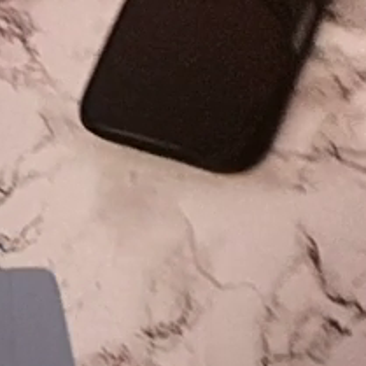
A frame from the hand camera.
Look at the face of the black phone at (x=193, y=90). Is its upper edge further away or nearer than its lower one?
further away
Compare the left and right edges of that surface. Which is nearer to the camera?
right
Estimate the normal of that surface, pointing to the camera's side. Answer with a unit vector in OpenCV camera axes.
x=-0.51, y=-0.34, z=-0.79
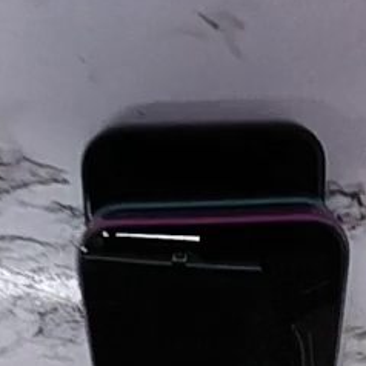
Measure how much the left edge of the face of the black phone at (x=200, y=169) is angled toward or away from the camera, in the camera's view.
0°
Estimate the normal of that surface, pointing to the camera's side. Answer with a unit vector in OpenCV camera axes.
x=-0.03, y=0.23, z=-0.97
